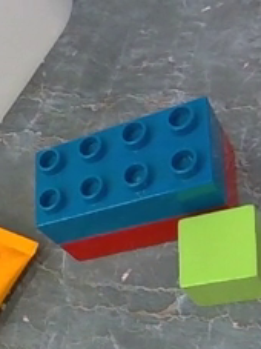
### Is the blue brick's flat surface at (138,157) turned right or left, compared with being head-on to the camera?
Left

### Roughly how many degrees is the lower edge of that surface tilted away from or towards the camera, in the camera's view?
28 degrees towards

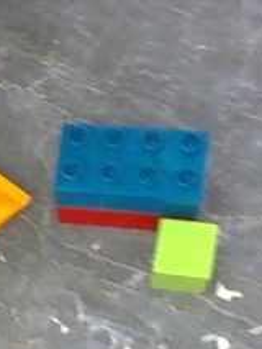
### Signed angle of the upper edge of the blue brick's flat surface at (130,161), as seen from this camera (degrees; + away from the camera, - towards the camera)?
25

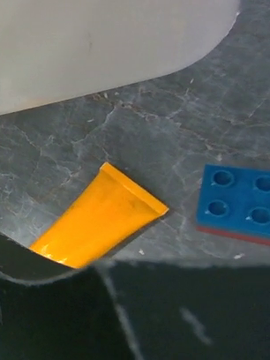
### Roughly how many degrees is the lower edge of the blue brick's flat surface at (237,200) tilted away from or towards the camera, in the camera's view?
12 degrees towards

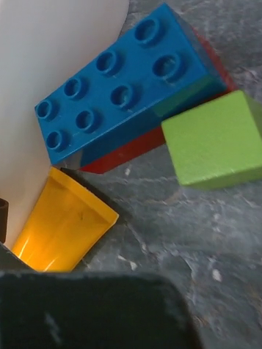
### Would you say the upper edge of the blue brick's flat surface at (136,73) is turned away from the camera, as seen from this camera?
Yes

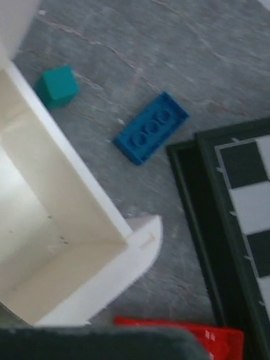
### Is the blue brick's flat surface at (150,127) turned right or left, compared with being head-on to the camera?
Right

